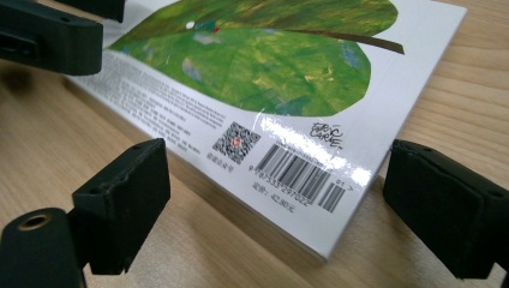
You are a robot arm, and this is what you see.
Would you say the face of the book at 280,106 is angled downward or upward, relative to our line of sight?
Upward.
